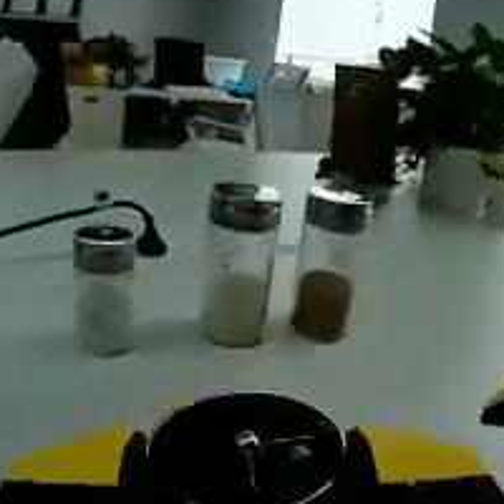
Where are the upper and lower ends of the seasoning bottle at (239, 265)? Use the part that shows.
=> (243, 183) and (235, 346)
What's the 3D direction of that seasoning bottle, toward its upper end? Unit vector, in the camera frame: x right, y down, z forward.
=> [0.05, -0.94, -0.34]
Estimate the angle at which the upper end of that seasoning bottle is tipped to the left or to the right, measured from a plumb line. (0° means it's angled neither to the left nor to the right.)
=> Left by 4°
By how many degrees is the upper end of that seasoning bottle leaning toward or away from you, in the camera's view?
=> Toward by 22°
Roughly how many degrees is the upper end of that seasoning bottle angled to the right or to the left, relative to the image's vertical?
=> Right by 3°
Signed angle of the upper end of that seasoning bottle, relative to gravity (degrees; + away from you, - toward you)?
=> 0
